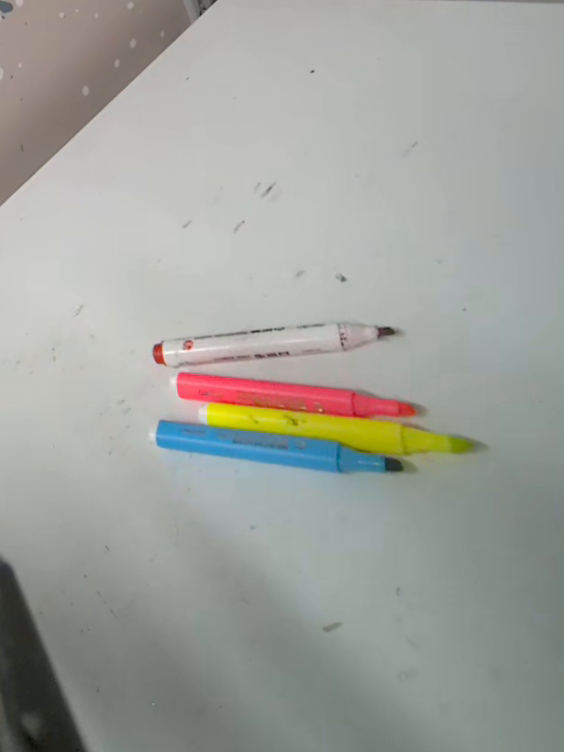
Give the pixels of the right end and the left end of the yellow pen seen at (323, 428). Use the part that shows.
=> (470, 448) and (201, 411)
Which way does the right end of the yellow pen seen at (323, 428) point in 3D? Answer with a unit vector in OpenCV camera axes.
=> x=0.98, y=0.05, z=-0.20
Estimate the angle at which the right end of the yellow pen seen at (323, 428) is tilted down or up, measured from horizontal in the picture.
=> Down by 8 deg.
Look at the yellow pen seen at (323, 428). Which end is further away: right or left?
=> Left.
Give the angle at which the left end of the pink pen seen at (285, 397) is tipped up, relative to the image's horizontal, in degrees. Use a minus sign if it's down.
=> 6
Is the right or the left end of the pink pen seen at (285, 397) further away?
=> Left.
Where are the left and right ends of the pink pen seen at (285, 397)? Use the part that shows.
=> (174, 384) and (415, 411)
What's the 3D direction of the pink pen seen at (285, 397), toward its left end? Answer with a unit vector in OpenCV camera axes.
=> x=-0.97, y=-0.04, z=0.22
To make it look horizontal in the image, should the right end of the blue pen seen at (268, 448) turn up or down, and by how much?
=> Turn it up by 7 deg.
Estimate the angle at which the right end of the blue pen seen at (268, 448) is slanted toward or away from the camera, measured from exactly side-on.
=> Toward by 15 deg.
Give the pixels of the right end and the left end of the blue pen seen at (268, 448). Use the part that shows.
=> (402, 466) and (153, 433)
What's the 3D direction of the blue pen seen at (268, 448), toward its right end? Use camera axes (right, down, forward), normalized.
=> x=0.97, y=0.01, z=-0.23
